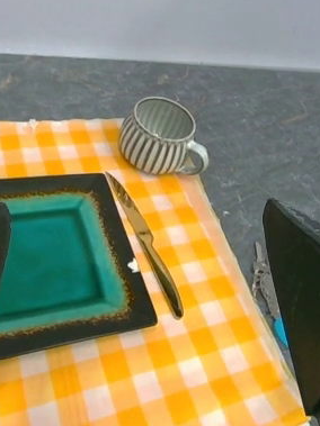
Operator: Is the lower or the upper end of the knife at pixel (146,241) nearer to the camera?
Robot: Lower.
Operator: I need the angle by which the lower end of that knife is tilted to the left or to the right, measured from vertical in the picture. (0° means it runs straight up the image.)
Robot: 26° right.
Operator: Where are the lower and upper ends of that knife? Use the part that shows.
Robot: (183,316) and (111,170)
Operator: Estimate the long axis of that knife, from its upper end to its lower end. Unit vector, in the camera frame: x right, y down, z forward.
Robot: (0.42, 0.78, -0.46)
